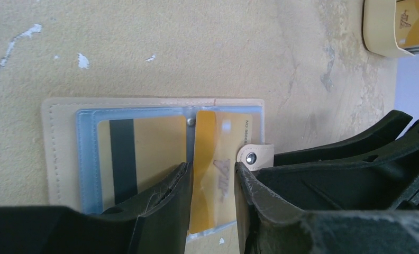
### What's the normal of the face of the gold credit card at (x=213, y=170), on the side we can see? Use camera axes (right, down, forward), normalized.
(0.62, 0.06, -0.78)

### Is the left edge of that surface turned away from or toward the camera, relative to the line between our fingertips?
toward

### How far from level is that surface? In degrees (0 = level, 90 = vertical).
1 deg

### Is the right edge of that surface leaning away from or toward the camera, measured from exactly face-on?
away

